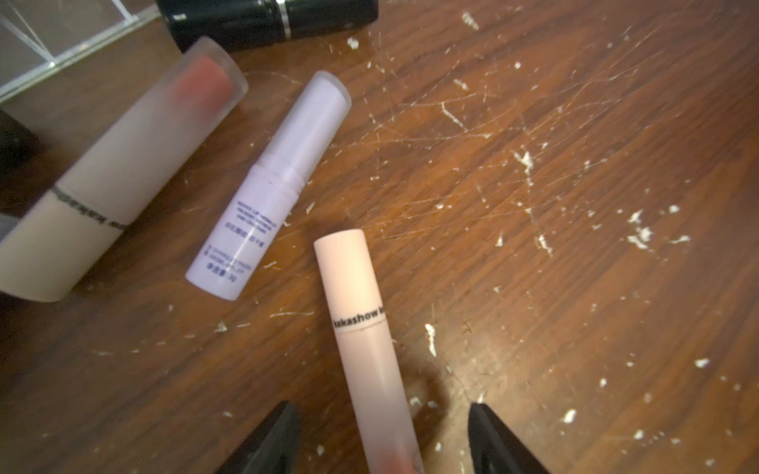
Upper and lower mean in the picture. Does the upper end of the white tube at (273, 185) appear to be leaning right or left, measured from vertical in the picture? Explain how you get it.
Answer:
Ends: upper (338, 80); lower (208, 292)
Result: Right
